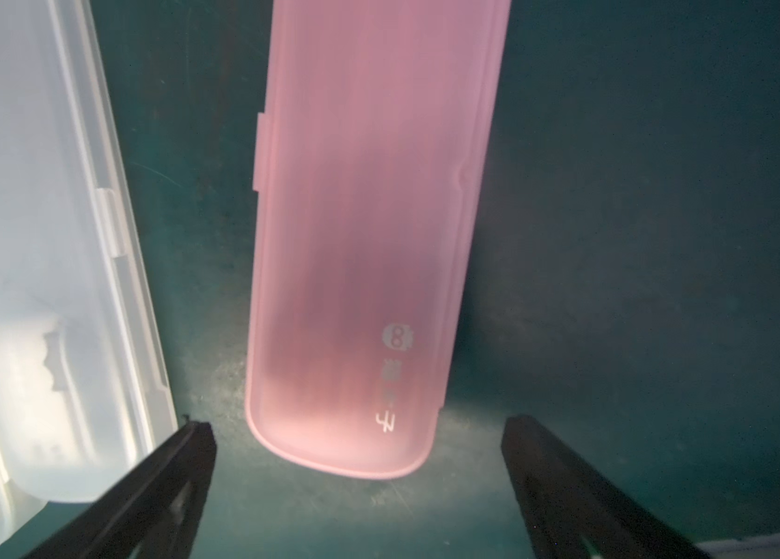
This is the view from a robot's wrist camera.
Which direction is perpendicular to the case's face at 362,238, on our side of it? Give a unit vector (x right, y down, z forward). x=0.05, y=0.13, z=-0.99
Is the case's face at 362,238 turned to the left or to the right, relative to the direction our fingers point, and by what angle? To the left by 4 degrees.
